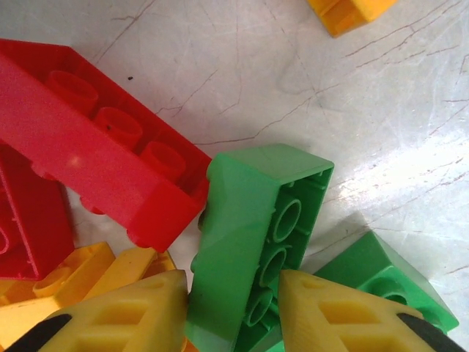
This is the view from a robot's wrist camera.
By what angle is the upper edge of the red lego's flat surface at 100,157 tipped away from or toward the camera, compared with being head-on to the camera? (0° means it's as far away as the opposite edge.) 14° toward the camera
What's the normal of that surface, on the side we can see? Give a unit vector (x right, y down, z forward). [-0.07, 0.27, -0.96]
